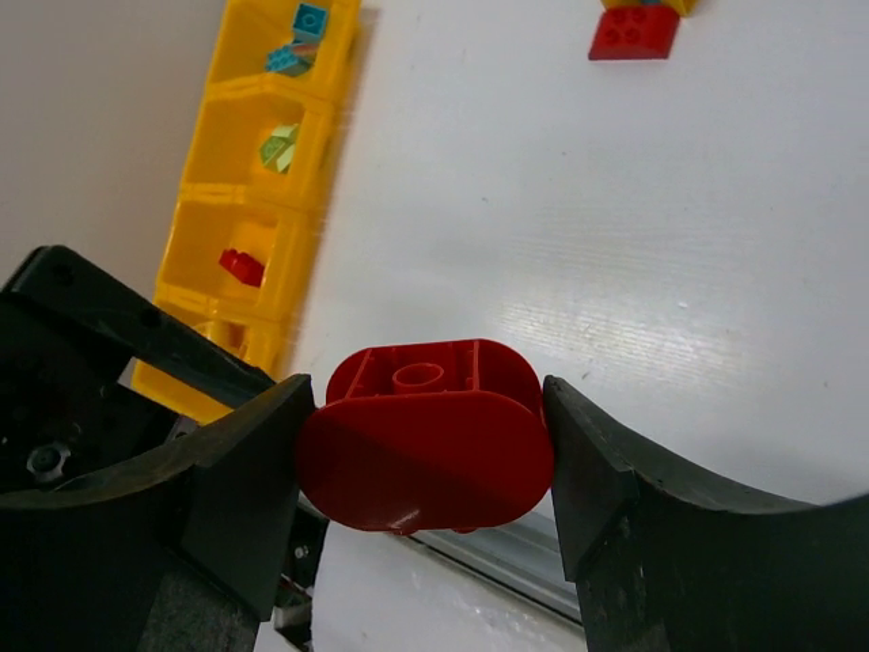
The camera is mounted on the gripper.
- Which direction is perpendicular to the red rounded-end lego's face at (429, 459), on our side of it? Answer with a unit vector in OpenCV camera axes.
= [-0.10, 0.24, -0.97]
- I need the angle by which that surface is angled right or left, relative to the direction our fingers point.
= 5 degrees left
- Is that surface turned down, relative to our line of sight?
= Yes
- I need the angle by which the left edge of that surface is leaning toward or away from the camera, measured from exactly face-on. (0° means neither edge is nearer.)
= 7 degrees away
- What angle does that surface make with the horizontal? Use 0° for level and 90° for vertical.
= 38 degrees
